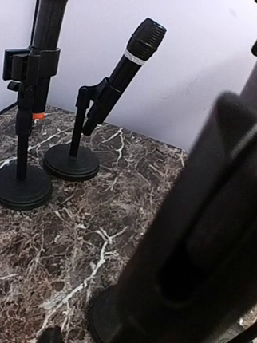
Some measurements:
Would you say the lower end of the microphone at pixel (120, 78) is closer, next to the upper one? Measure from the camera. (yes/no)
no

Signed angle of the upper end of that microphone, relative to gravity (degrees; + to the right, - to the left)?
17

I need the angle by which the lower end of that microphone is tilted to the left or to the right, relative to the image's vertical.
33° left

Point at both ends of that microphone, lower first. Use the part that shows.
(85, 134) and (157, 22)

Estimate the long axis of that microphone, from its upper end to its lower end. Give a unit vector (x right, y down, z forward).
x=-0.53, y=0.65, z=0.54

